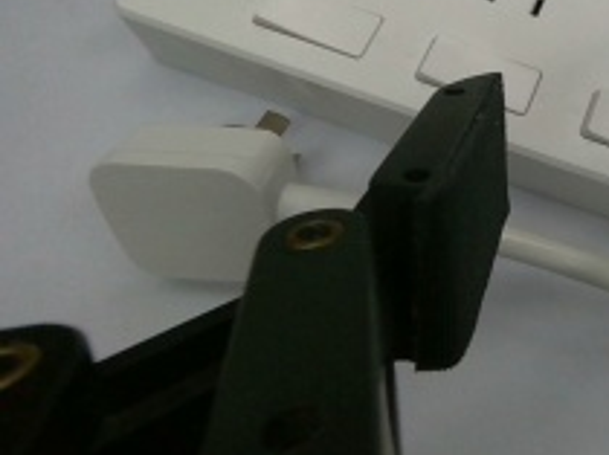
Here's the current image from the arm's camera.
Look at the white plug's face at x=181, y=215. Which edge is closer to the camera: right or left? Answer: Right.
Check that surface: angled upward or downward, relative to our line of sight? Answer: Down.
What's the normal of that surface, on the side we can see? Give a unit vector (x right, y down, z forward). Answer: (-0.35, 0.70, -0.62)
